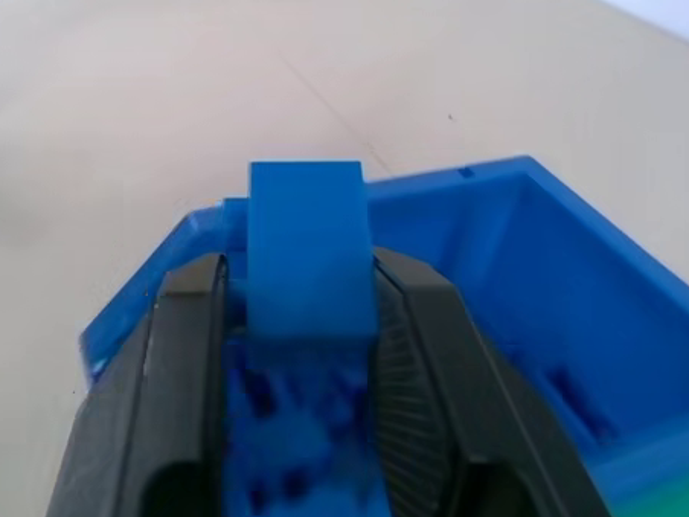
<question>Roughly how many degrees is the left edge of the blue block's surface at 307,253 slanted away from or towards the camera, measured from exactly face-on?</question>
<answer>2° towards.</answer>
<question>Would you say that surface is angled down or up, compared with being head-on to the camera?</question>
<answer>Up.</answer>
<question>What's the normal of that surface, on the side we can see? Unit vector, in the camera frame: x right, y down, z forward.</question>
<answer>x=0.09, y=-0.45, z=-0.89</answer>
